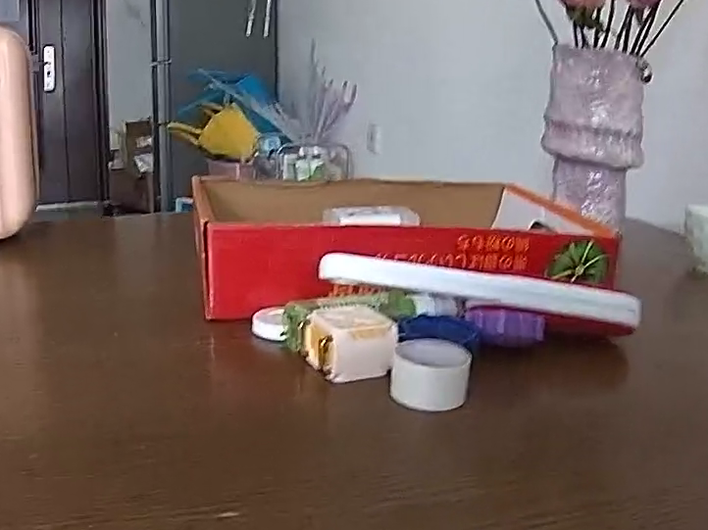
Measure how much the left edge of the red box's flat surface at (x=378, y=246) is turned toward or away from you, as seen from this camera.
toward me by 16 deg

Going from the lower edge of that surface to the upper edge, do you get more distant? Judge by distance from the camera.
no

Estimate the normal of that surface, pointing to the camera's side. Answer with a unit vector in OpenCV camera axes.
x=0.23, y=0.31, z=-0.92

